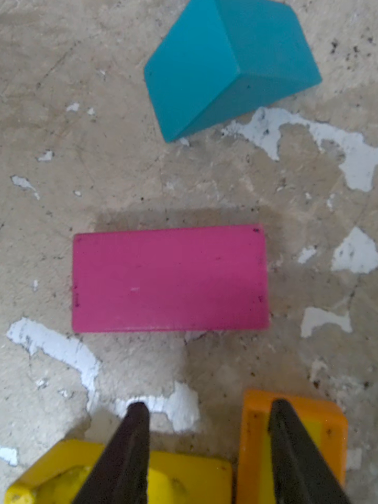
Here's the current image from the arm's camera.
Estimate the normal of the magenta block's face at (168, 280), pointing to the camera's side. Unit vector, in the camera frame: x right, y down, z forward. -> [-0.18, -0.03, -0.98]
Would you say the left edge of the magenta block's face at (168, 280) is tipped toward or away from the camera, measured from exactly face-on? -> away
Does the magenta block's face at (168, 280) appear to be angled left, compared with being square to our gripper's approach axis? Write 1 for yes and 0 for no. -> 1
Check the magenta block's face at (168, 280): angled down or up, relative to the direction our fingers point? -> up
